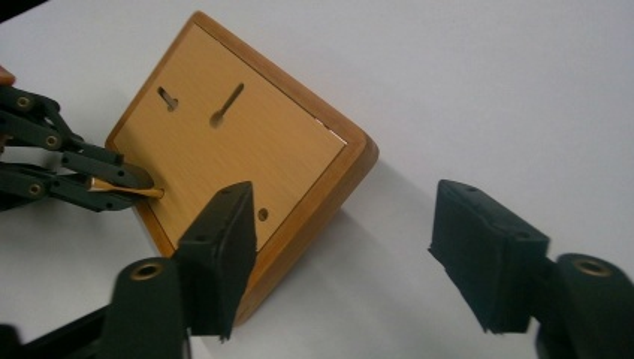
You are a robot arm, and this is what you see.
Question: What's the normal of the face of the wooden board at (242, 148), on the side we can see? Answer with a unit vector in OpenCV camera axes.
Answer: (-0.47, -0.17, -0.86)

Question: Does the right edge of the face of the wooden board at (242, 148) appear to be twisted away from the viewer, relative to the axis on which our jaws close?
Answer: Nope.

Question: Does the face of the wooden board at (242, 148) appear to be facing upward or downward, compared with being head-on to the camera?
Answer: Upward.

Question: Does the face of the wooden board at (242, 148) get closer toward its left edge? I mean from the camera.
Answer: Nope.

